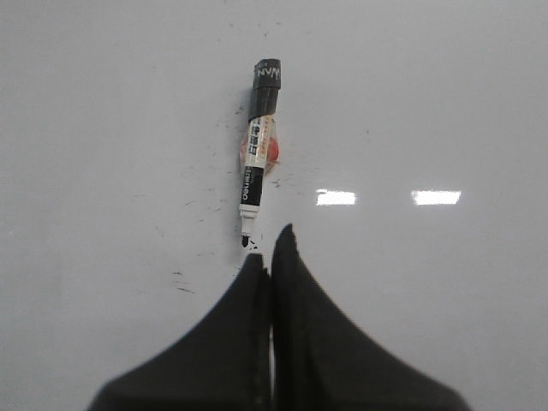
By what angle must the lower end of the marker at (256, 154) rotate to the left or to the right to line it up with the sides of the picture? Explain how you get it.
Ends: lower (243, 246); upper (269, 58)
Result: Turn it 8 degrees right.

